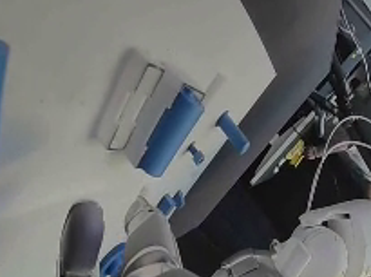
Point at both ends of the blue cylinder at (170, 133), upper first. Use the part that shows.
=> (194, 93) and (147, 173)
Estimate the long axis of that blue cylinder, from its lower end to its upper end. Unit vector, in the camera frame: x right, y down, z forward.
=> x=0.58, y=-0.73, z=-0.38
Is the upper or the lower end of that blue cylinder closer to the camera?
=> upper
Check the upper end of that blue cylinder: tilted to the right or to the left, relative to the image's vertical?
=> right
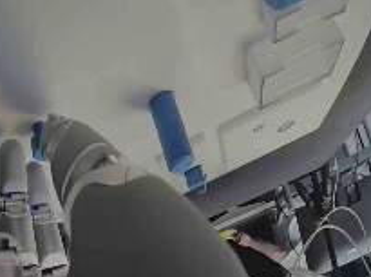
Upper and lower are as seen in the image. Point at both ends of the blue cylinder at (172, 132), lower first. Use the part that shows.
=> (184, 171) and (159, 93)
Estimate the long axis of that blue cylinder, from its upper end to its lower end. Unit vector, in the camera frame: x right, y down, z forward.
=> x=0.34, y=0.83, z=-0.44
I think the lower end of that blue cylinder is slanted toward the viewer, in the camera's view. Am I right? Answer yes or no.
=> yes
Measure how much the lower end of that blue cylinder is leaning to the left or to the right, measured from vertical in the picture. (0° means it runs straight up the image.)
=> right by 18 degrees
